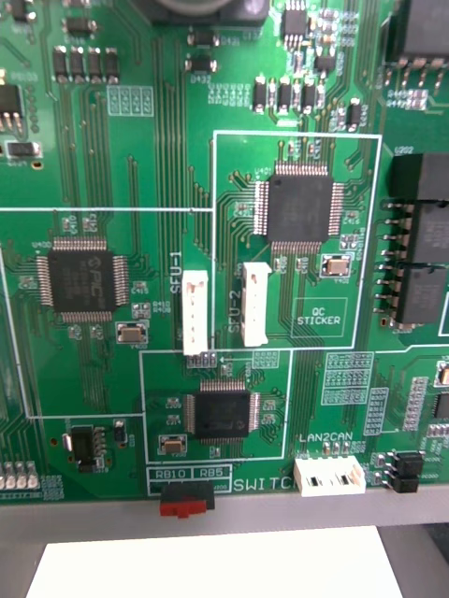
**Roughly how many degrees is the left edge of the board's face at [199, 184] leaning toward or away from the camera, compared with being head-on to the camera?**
toward the camera by 1°

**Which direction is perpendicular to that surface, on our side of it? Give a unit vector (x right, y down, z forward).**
[0.08, 0.31, -0.95]

